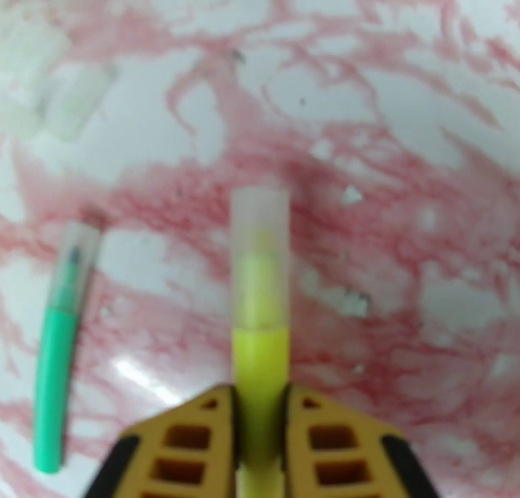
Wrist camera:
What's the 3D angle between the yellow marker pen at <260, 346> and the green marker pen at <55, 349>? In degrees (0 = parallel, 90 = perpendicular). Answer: 17 degrees.
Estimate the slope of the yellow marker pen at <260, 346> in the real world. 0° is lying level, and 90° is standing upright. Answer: 2 degrees.
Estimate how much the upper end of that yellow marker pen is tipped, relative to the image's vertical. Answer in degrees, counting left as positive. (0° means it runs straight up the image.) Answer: 0
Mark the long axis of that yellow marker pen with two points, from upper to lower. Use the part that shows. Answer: <261, 187> and <260, 497>
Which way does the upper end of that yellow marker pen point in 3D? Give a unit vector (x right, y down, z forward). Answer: x=0.00, y=-1.00, z=0.03
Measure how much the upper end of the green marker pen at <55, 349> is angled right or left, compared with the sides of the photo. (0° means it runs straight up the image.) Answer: 8 degrees right.
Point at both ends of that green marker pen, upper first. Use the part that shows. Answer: <83, 223> and <47, 473>
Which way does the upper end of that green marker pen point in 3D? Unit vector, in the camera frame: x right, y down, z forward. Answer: x=0.29, y=-0.96, z=0.05
